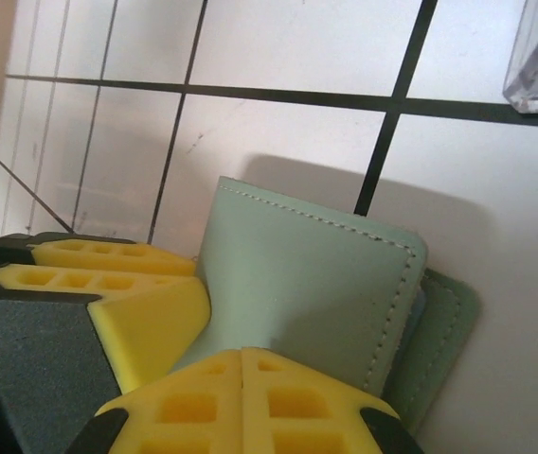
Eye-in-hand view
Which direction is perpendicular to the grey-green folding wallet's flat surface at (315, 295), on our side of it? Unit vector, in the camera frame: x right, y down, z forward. [-0.68, -0.08, -0.73]
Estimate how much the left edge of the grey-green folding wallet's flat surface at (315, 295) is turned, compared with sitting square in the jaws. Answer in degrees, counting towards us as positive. -47
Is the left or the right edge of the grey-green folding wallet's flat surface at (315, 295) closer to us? Right.
